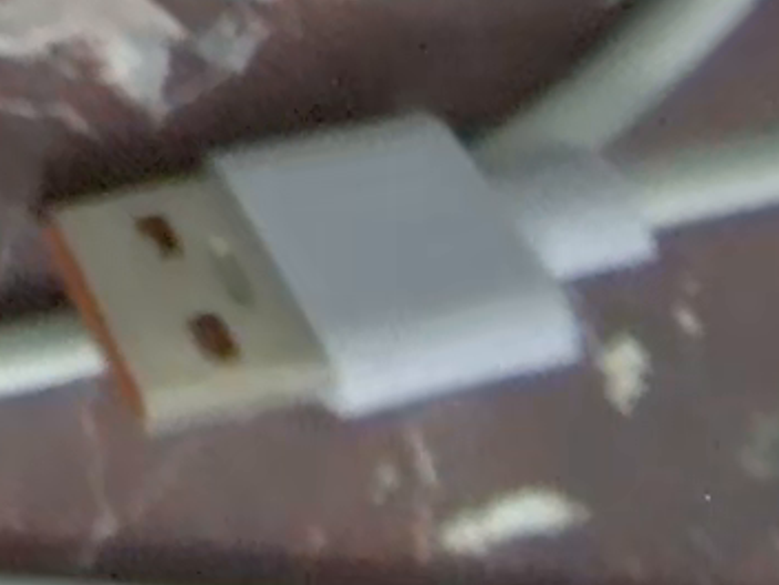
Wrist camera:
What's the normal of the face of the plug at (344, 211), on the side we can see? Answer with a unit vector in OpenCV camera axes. [0.19, -0.37, -0.91]
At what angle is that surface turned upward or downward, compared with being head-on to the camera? 24° upward
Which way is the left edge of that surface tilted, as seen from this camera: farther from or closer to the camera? closer to the camera
